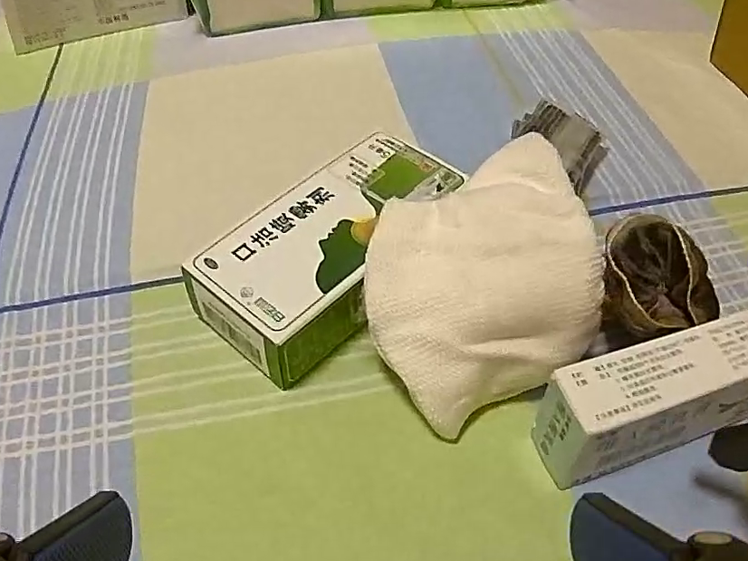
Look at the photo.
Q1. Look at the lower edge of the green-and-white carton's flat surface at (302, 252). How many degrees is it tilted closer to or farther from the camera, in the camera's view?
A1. 42 degrees closer

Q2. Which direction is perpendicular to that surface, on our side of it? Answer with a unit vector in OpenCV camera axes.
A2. [0.00, -0.64, -0.77]

